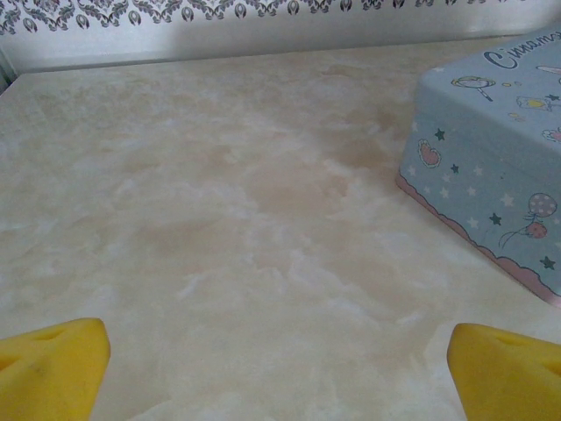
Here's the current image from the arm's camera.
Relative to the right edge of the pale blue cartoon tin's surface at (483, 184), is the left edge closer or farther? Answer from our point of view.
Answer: Farther.
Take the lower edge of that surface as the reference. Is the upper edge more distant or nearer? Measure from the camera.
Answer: Nearer.
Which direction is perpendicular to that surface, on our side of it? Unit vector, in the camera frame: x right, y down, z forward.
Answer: x=-0.86, y=0.40, z=-0.32
